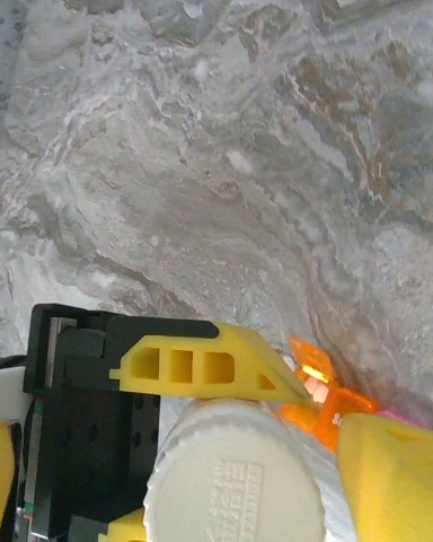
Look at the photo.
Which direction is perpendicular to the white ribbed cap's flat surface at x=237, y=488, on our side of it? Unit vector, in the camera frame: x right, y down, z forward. (-0.03, -0.14, -0.99)
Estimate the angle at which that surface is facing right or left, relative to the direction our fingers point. Left by 9°
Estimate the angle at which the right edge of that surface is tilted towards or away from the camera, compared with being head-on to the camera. 0°
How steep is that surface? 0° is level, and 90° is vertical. 32°
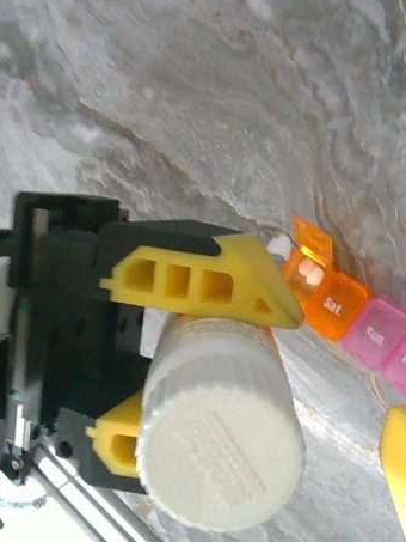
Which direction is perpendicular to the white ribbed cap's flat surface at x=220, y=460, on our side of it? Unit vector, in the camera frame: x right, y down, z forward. (-0.01, 0.23, -0.97)
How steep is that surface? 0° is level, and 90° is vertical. 33°
